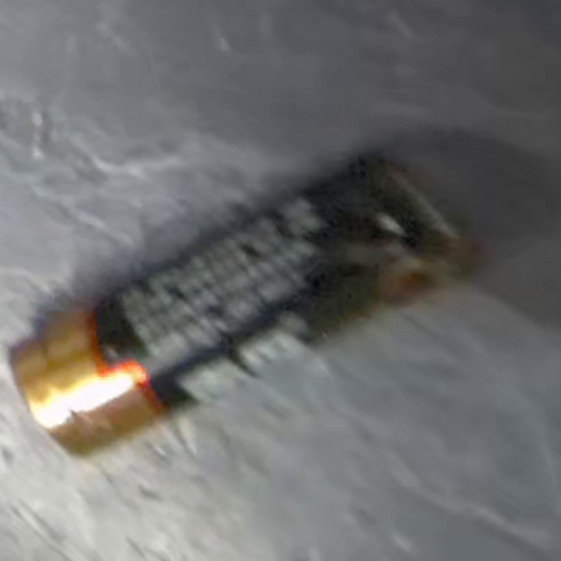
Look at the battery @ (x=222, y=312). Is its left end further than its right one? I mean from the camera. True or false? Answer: true
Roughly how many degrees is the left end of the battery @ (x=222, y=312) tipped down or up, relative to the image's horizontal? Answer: down by 28°
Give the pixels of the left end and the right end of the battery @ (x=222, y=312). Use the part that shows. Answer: (x=30, y=412) and (x=433, y=201)
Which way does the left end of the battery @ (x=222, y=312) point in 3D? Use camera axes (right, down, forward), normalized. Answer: [-0.79, 0.56, 0.25]
